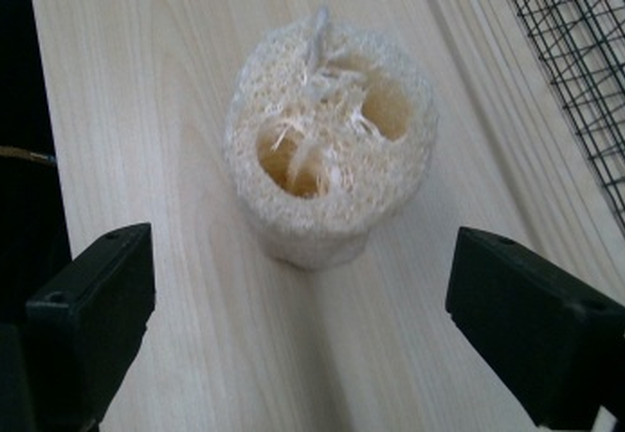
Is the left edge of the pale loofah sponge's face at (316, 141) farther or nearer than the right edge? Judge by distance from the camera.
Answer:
nearer
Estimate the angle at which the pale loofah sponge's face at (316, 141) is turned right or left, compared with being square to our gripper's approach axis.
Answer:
right by 1°
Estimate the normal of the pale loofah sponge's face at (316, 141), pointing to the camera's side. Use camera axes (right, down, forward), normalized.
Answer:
x=0.14, y=-0.04, z=-0.99
